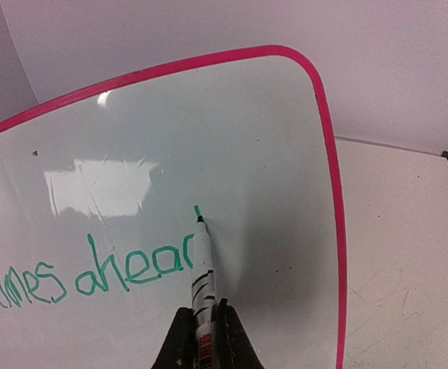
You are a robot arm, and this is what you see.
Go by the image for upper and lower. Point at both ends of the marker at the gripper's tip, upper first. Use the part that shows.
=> (201,205) and (207,368)
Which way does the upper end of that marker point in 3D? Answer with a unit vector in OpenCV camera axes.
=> [-0.10, -0.37, 0.92]
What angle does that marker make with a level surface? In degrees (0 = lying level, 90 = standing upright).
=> 23 degrees
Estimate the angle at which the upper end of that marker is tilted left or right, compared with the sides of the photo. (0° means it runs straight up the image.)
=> left by 2 degrees
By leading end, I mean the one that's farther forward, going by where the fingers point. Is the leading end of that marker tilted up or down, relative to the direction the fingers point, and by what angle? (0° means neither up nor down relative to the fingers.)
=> down by 4 degrees
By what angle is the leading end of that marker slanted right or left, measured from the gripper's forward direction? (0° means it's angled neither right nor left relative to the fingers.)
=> left by 2 degrees
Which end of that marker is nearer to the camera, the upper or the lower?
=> lower
